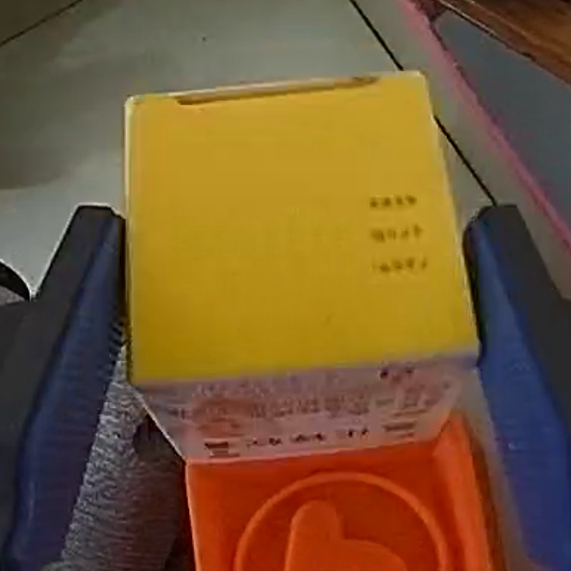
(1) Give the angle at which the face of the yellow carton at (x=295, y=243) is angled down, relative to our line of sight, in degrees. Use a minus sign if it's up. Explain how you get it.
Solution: Normal (right, down, forward): x=-0.03, y=-0.37, z=-0.93
Result: -24
